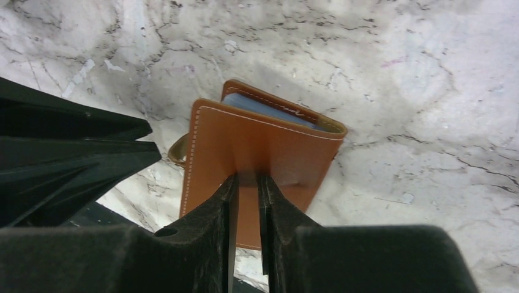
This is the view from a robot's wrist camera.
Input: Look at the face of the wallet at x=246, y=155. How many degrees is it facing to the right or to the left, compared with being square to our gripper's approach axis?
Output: To the left by 4°.
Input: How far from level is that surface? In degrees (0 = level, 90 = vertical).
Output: 19°.
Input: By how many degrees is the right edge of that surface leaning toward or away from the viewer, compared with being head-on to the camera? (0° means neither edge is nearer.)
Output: Toward the viewer by 8°.
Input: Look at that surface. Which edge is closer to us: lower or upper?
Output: The upper edge.
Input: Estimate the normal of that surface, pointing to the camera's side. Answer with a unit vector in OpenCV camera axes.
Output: [-0.07, 0.56, -0.83]
